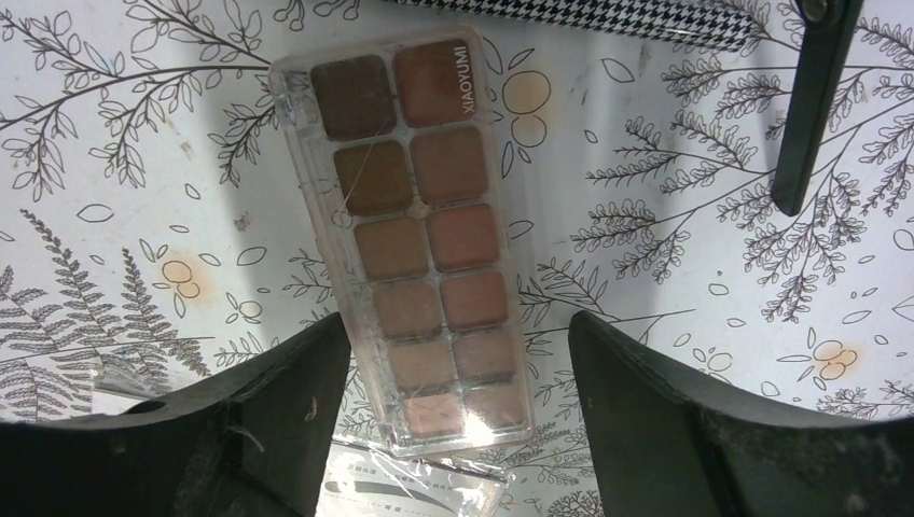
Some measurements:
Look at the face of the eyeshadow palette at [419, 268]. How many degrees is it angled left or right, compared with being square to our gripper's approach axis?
right by 3 deg
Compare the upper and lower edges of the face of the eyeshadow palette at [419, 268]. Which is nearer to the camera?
upper
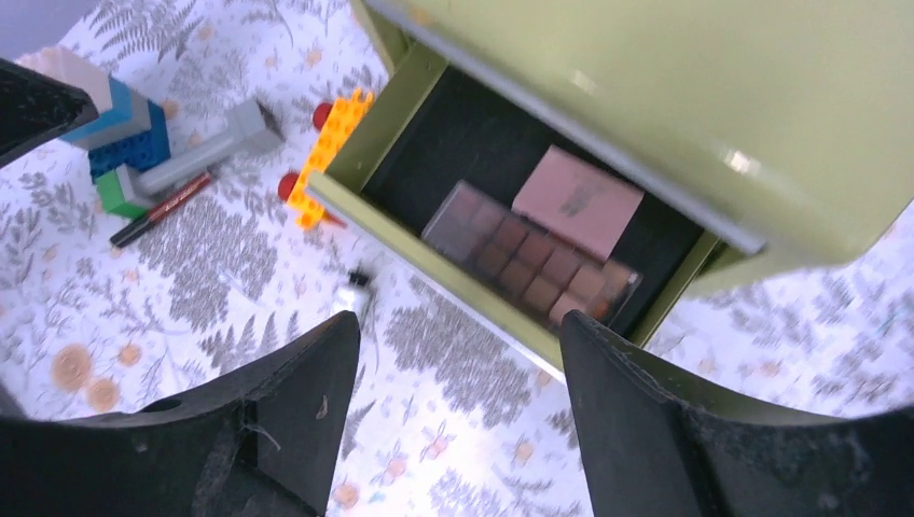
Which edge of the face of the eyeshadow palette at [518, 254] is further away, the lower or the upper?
upper
